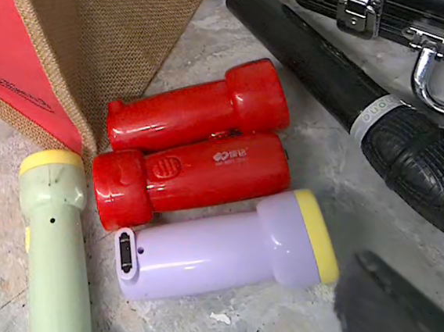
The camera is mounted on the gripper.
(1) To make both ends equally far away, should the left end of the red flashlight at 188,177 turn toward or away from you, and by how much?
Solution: 0°
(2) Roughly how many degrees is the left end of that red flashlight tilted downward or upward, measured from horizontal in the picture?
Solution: Downward by 13°
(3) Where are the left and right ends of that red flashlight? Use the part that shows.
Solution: 95,197 and 286,155
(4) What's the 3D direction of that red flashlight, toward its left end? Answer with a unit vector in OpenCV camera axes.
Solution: (-0.97, 0.24, -0.06)
